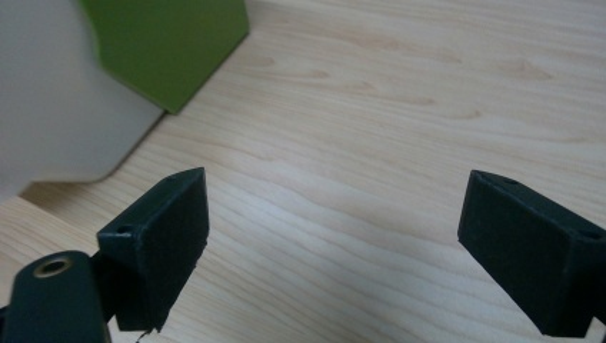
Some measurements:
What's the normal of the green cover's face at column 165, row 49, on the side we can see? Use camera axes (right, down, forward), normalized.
[0.92, 0.30, -0.26]
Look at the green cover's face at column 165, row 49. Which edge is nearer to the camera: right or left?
left
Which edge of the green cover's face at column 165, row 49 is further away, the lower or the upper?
lower
